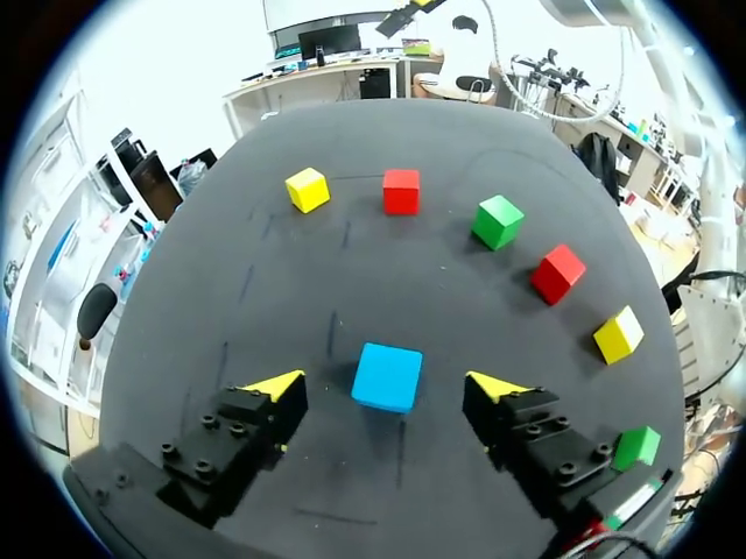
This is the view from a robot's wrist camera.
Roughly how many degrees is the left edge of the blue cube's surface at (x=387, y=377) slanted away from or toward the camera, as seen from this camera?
1 degree away.
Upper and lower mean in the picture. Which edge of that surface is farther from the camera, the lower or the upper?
Upper.
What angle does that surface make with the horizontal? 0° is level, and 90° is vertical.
1 degree.
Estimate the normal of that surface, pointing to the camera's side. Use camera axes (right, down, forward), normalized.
(-0.06, -0.56, -0.83)
